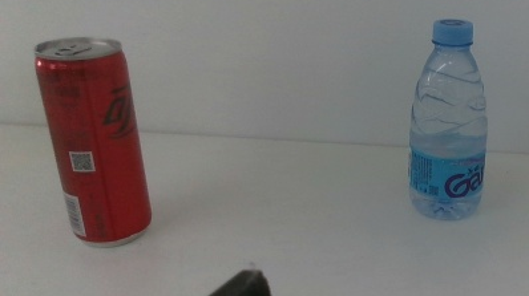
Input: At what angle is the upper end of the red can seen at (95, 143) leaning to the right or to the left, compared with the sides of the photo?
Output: left by 11°
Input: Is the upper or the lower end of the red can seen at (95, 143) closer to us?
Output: upper
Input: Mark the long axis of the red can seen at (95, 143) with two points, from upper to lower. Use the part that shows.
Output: (76, 38) and (114, 244)
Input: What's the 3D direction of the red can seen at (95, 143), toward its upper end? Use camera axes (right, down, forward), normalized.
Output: [-0.06, -0.92, -0.38]
